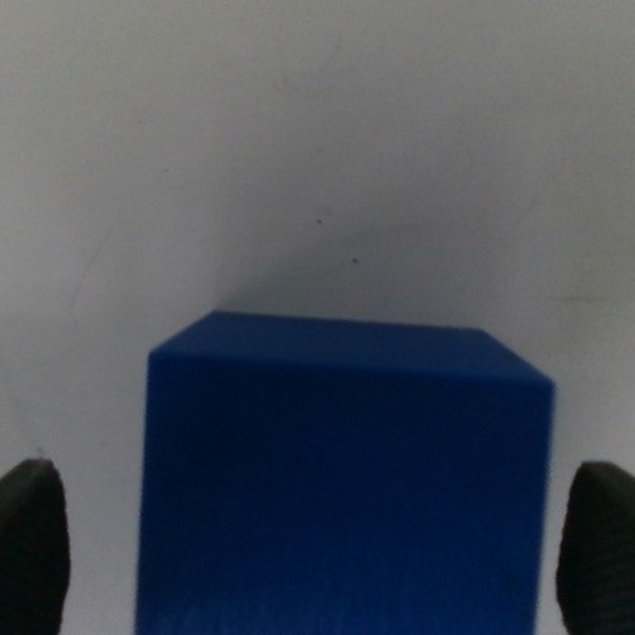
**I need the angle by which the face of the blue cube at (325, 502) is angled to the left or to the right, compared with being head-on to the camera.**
0°

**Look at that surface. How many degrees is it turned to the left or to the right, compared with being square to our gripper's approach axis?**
4° left

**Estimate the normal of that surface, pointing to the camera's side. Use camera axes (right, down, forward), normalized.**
[0.00, 0.05, -1.00]

